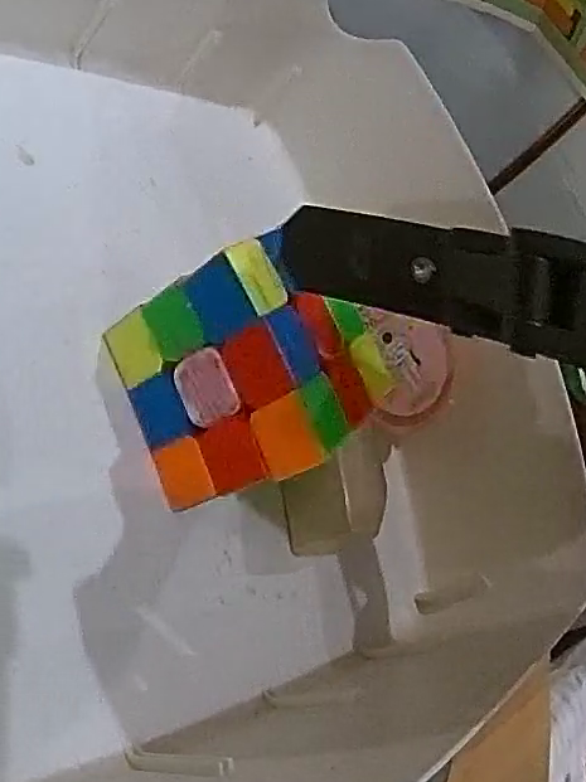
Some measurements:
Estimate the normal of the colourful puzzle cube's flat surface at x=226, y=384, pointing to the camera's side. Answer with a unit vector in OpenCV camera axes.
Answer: (-0.29, 0.19, -0.94)
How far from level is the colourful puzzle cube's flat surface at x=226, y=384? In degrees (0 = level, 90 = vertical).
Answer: 78°
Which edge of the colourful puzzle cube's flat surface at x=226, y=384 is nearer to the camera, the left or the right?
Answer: The right edge
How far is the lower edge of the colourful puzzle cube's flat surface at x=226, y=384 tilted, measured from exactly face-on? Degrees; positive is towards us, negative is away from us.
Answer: -11
